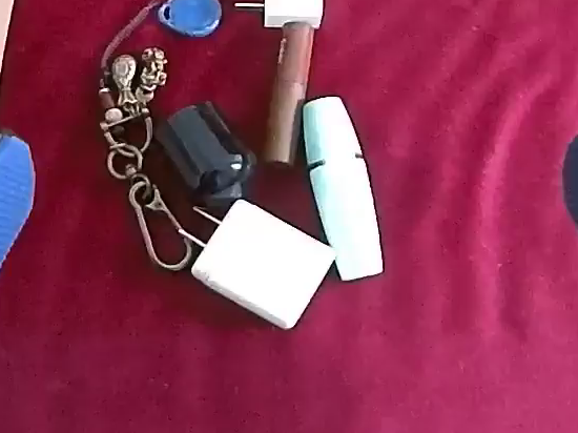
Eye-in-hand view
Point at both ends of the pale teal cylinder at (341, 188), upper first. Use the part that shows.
(319, 97) and (362, 279)
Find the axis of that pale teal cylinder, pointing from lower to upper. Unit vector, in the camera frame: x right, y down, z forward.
[-0.20, -0.97, 0.12]
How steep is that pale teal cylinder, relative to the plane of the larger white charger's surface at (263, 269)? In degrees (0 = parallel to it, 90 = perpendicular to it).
2 degrees
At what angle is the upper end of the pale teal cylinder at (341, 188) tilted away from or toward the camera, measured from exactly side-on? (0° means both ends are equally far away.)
8 degrees away
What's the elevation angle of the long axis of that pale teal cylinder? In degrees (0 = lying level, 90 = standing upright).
0 degrees
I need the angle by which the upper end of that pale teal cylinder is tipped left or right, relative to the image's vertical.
13 degrees left
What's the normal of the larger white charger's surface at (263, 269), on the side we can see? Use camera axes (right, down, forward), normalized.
[0.06, -0.17, -0.98]
